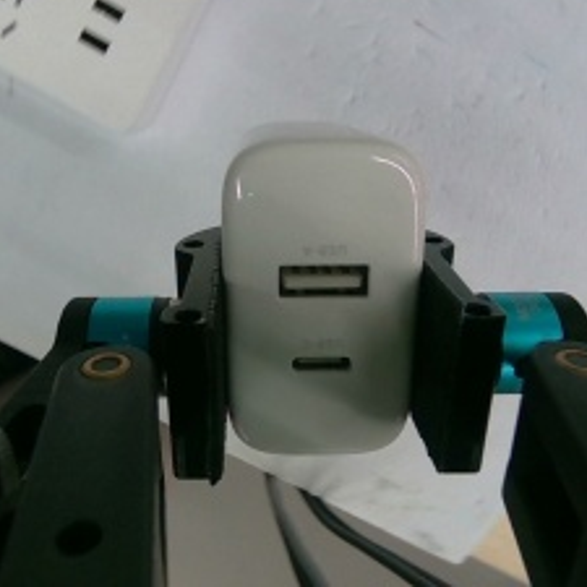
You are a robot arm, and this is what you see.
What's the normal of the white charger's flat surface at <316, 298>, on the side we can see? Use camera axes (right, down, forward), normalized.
(0.07, 0.30, -0.95)
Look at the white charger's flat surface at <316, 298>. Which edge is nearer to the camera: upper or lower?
upper
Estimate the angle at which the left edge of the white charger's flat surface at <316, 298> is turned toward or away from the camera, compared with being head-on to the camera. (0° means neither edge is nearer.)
toward by 7 deg
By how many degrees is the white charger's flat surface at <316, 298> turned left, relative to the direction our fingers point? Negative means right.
0
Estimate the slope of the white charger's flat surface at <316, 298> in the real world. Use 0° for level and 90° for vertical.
2 deg
